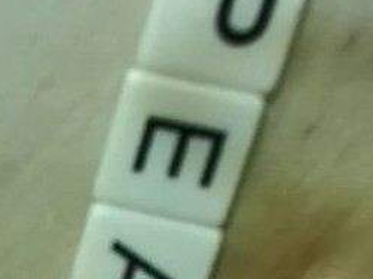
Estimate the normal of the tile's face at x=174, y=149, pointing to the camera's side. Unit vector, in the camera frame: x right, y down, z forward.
(0.12, 0.16, -0.98)

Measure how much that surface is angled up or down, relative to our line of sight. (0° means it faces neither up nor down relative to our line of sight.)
10° down

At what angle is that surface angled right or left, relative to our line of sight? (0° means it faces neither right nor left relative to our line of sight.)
6° right

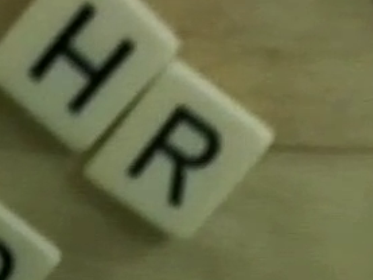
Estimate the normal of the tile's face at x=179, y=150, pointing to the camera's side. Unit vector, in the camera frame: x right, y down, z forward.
(0.25, 0.22, -0.94)

